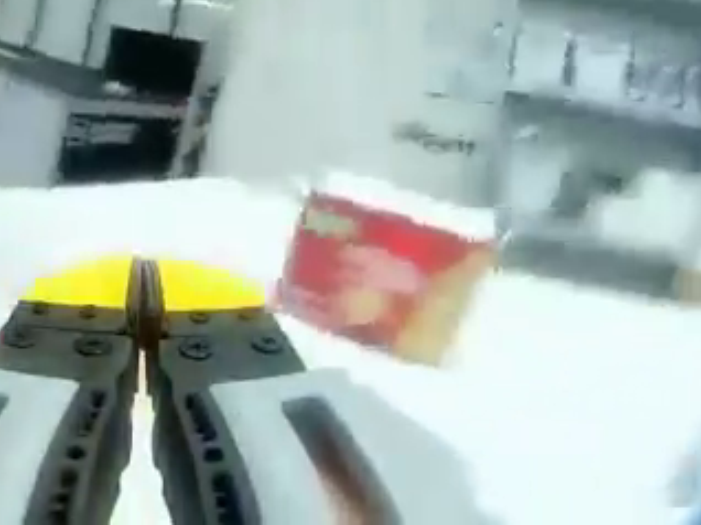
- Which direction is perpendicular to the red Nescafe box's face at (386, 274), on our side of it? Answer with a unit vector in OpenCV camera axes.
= (-0.28, 0.25, -0.93)
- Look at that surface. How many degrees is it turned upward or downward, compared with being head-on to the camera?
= 17° down
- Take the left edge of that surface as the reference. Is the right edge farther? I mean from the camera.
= no
